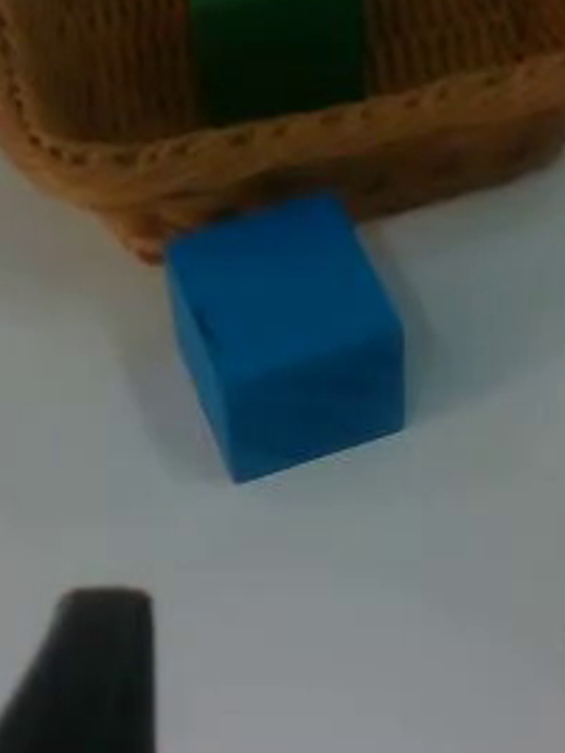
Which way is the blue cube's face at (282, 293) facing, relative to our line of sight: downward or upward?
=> Upward
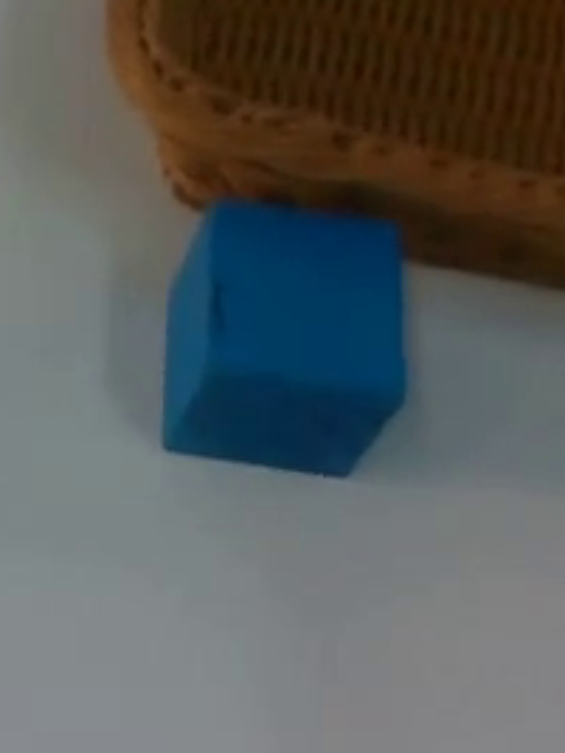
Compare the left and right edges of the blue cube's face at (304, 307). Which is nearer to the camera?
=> The left edge
